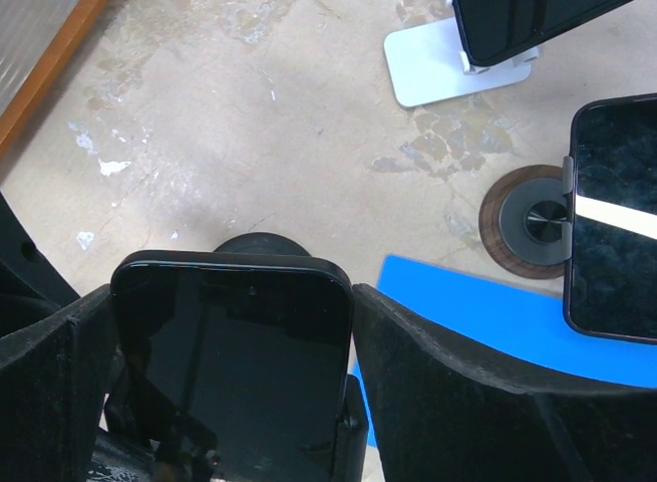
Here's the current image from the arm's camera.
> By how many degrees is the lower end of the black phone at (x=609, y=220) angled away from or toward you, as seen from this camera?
6° toward me
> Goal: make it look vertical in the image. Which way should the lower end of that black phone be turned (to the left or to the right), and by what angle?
turn it 1° to the left
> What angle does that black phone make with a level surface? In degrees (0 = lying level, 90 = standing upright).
2°
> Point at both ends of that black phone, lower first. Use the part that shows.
(x=612, y=338) and (x=606, y=100)
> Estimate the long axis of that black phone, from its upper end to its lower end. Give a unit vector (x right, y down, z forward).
(0.00, 1.00, -0.06)
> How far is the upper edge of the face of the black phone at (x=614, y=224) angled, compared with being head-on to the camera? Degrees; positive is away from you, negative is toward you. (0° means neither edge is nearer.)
5
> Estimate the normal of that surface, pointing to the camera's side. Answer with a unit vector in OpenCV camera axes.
(-0.40, -0.06, -0.91)
